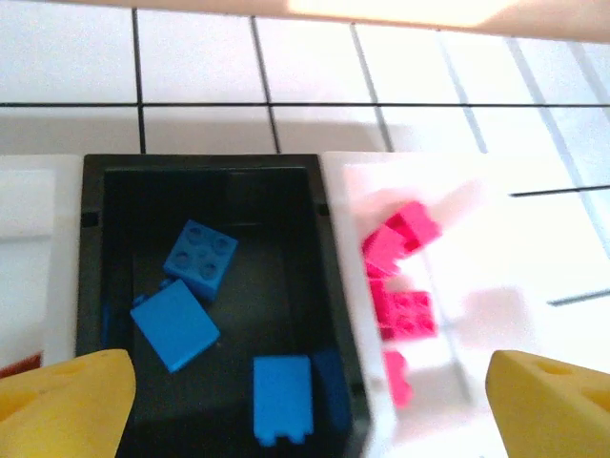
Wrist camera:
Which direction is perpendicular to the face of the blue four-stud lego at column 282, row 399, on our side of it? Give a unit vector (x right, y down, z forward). (0.25, -0.34, -0.90)
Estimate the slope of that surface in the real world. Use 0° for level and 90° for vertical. 1°
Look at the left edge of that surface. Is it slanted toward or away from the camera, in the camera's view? Toward
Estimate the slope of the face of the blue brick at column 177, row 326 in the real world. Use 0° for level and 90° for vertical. 1°
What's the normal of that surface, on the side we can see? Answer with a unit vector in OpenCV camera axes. (0.26, -0.36, -0.90)
